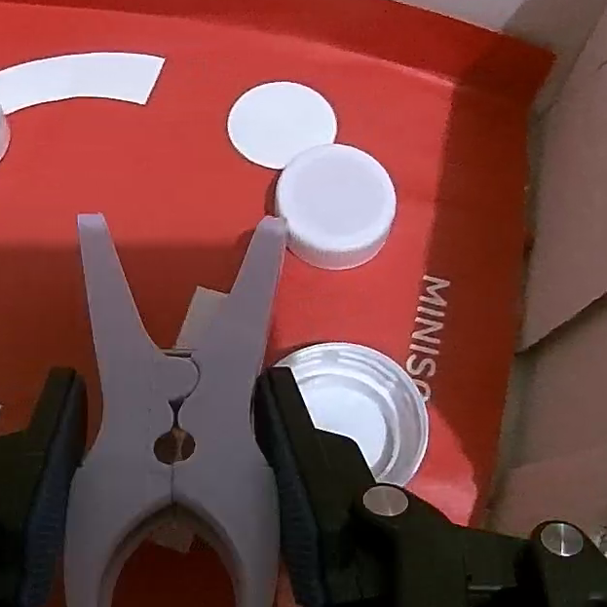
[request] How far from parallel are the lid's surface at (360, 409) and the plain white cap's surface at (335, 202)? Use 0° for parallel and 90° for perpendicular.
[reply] 2 deg.
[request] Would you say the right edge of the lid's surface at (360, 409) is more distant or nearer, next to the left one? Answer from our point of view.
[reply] More distant.
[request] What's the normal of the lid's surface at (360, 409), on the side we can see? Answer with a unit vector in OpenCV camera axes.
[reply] [0.15, -0.30, -0.94]
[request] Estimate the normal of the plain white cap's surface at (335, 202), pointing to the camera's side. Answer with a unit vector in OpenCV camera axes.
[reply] [0.12, -0.28, -0.95]
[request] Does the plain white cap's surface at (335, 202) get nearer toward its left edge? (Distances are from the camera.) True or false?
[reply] True.
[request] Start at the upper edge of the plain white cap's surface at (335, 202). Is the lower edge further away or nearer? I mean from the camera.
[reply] Nearer.
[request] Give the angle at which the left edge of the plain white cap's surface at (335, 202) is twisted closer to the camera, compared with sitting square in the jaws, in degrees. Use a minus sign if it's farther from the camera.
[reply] -6
